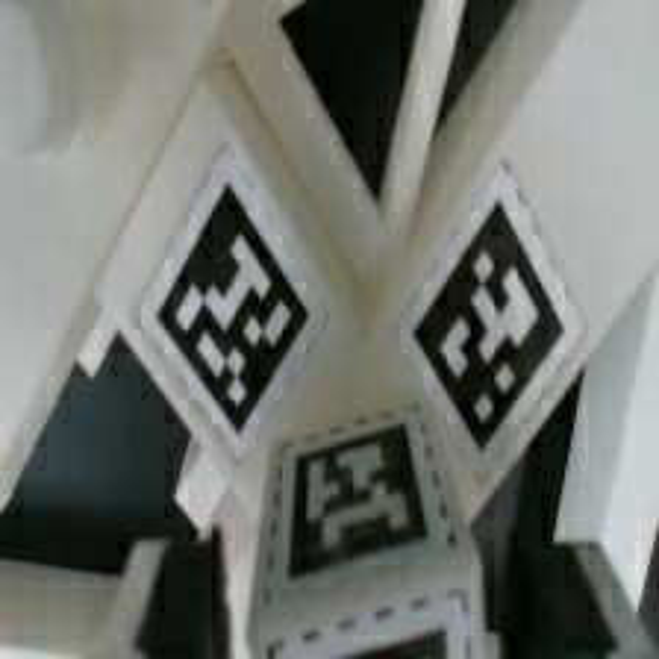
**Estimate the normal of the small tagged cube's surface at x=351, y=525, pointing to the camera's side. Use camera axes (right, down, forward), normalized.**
x=-0.17, y=-0.93, z=-0.34

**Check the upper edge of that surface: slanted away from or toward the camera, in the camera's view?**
Away

